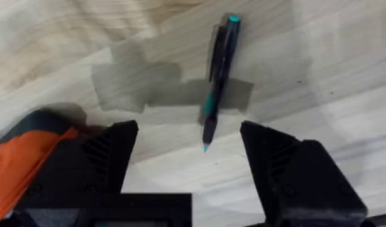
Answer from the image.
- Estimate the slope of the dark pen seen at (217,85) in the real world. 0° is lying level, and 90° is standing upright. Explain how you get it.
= Ends: upper (231,14); lower (204,151)
Axis, lower to upper (right, down, forward): [0.10, -0.74, -0.66]
Up: [0.06, 0.68, -0.73]
Result: 0°
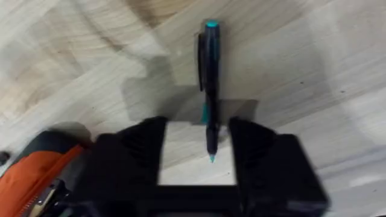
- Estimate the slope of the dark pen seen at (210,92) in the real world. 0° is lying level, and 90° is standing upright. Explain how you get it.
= Ends: lower (215,162); upper (205,20)
Axis, upper to lower (right, down, forward): [0.10, 0.77, 0.63]
Up: [-0.03, 0.64, -0.77]
Result: 1°
